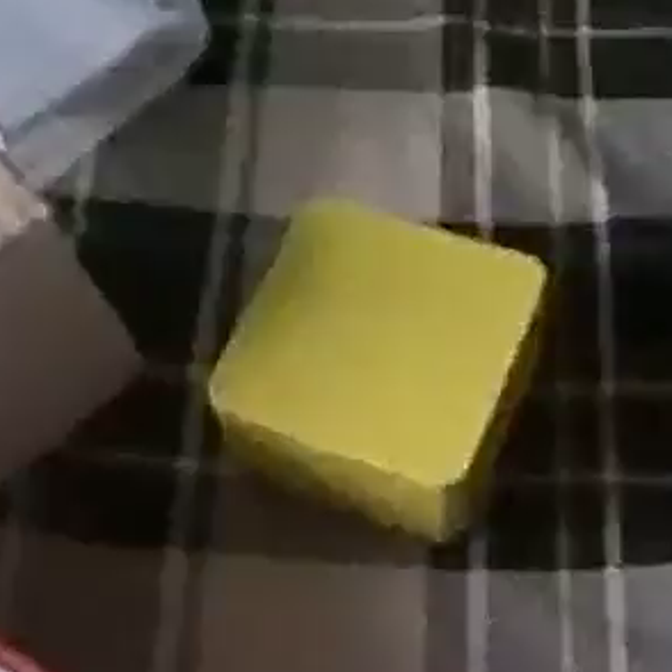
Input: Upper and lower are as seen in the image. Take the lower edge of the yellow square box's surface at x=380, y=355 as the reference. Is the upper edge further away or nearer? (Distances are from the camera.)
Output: further away
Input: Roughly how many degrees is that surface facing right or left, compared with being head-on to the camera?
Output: left by 2°
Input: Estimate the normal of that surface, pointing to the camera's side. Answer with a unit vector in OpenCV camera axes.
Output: [-0.06, -0.38, -0.92]
